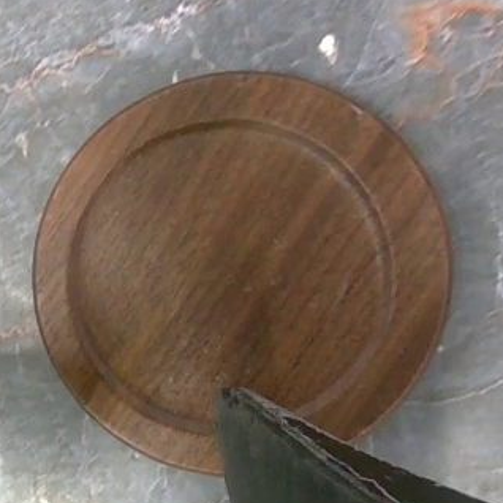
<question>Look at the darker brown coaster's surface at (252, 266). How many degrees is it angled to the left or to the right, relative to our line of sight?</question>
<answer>To the left by 4 degrees</answer>
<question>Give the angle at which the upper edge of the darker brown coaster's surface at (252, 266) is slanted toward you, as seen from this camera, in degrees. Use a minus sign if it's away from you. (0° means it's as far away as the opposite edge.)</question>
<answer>0</answer>
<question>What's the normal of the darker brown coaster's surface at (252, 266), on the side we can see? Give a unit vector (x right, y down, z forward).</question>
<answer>x=-0.07, y=-0.02, z=-1.00</answer>
